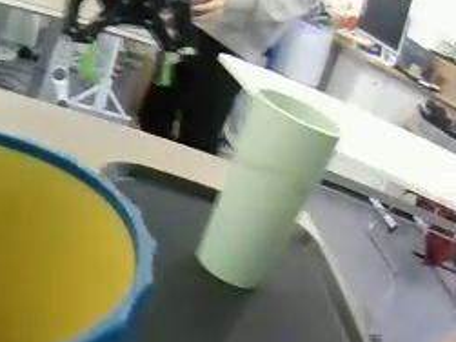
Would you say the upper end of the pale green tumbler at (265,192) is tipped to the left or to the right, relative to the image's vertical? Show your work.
Ends: upper (302,102); lower (222,281)
Result: right
